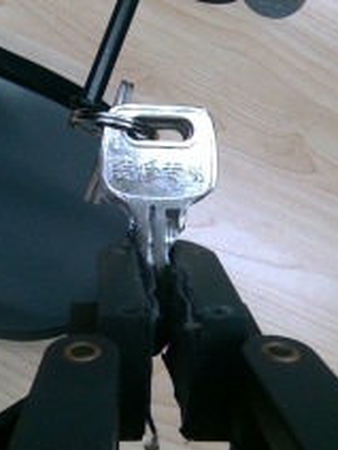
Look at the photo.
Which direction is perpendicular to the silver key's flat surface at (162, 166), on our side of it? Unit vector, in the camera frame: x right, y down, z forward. [0.12, -0.19, -0.97]
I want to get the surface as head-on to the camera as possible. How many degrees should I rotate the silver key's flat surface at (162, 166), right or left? turn it 6 degrees left
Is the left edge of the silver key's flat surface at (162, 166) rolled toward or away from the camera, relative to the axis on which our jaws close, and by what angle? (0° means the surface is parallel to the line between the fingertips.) 0 degrees
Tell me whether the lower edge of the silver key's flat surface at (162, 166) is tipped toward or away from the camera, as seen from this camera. toward
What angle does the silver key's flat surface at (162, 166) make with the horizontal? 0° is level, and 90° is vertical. 7 degrees
